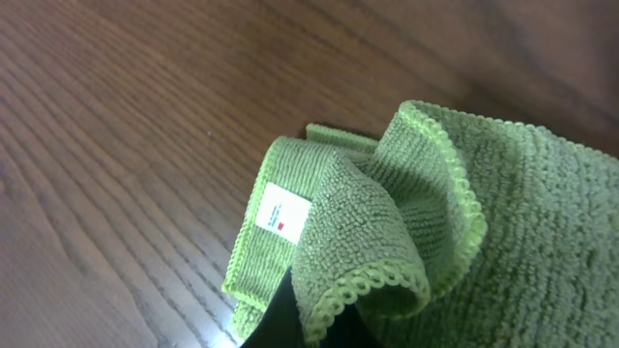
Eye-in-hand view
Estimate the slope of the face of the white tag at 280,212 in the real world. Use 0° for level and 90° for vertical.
9 degrees

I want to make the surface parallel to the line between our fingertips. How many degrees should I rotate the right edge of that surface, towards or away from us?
Turn it 21 degrees away from us

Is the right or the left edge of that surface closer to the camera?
The right edge

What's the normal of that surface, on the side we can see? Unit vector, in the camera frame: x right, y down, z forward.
(-0.35, 0.01, -0.94)

